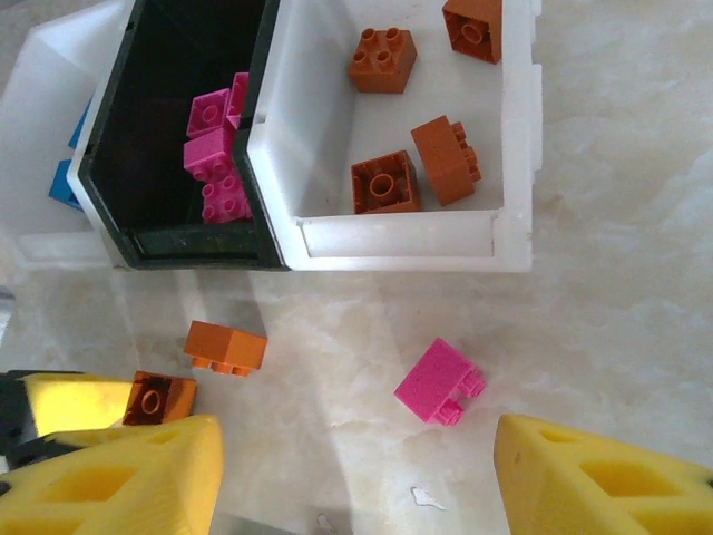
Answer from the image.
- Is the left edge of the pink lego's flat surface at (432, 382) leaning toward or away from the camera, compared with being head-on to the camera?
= away from the camera
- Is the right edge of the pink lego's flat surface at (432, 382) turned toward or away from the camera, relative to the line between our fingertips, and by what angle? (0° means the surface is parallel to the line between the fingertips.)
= 23° toward the camera
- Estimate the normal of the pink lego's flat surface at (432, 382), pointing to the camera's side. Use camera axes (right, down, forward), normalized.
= [-0.38, -0.36, -0.85]
